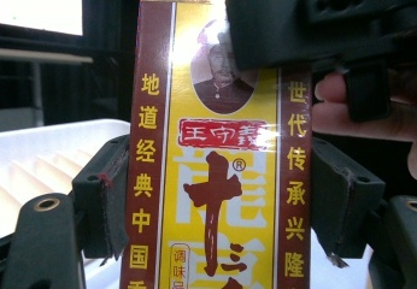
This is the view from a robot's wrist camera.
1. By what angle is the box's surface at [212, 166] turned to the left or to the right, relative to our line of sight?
To the right by 4 deg
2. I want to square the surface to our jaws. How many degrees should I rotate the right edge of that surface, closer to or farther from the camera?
Turn it farther from the camera by 1 deg
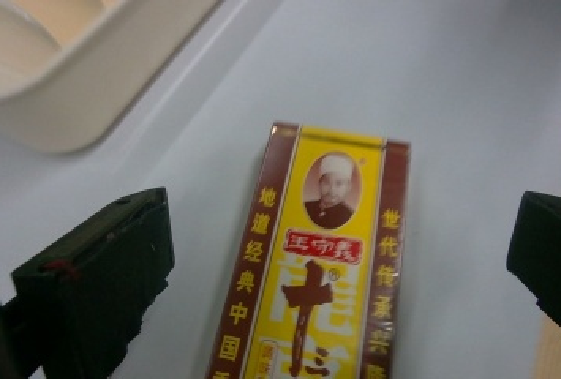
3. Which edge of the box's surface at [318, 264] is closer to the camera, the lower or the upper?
The lower edge
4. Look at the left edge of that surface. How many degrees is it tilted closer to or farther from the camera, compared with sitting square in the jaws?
0 deg
